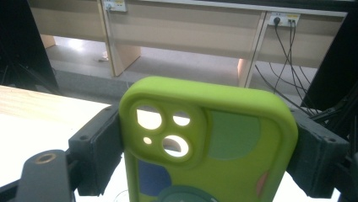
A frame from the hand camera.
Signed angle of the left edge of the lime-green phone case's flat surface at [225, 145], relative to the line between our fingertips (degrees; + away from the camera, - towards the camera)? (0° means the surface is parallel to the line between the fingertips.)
10
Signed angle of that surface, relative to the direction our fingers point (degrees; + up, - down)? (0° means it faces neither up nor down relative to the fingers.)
-3
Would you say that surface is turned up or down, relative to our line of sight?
down
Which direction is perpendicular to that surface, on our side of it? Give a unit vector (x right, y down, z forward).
[-0.17, 0.33, -0.93]
